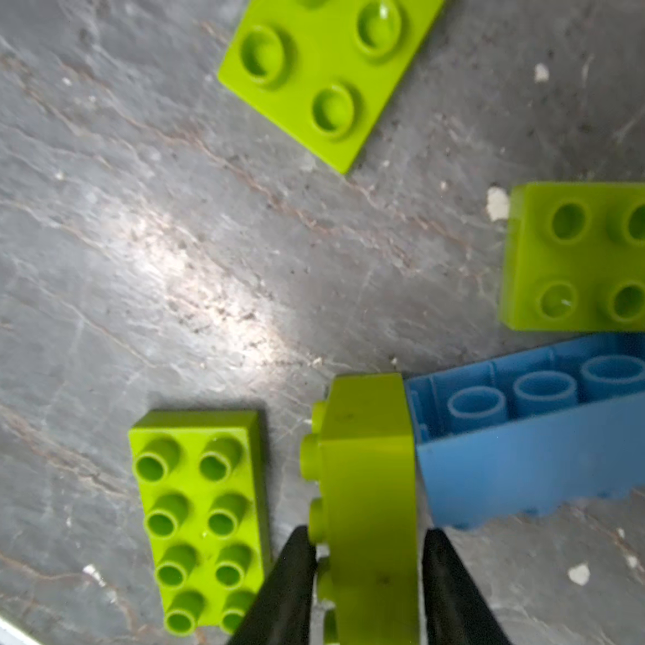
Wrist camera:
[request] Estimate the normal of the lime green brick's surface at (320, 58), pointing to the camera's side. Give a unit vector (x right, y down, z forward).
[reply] [-0.10, 0.28, -0.95]
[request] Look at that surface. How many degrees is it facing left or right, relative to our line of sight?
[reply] 6 degrees left
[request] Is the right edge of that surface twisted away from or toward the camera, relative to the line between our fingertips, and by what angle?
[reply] 0 degrees
